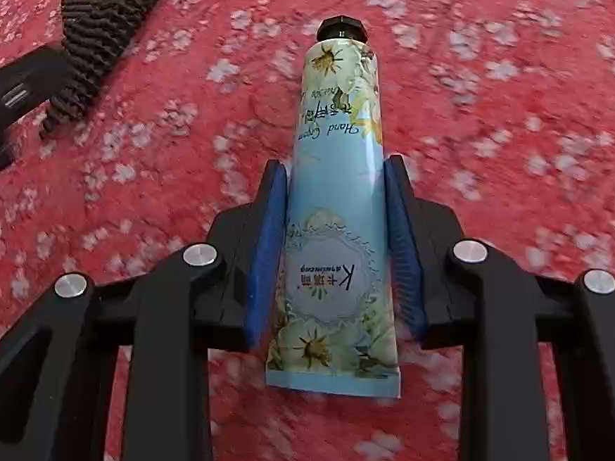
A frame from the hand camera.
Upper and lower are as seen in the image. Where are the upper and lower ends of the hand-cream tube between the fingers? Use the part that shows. (345,16) and (330,397)
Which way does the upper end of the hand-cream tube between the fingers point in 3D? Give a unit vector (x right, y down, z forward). (0.07, -0.95, 0.29)
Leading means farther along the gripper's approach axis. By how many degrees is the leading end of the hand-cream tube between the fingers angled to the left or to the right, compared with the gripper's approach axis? 3° right
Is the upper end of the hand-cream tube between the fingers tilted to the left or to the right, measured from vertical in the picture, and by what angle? 2° right
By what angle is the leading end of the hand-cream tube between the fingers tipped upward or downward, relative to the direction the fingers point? 36° up
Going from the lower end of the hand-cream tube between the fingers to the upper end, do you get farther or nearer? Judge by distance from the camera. farther
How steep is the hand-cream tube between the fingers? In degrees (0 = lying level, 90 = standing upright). 1°
